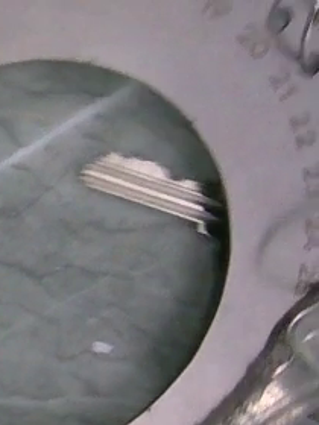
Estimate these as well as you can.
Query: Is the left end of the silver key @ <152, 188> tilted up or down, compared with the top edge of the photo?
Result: Up.
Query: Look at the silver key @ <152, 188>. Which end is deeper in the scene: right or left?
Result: Right.
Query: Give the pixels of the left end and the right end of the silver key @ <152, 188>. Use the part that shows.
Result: <88, 162> and <223, 215>
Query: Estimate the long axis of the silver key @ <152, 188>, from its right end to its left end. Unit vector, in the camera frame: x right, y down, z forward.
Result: (-0.78, -0.41, -0.48)
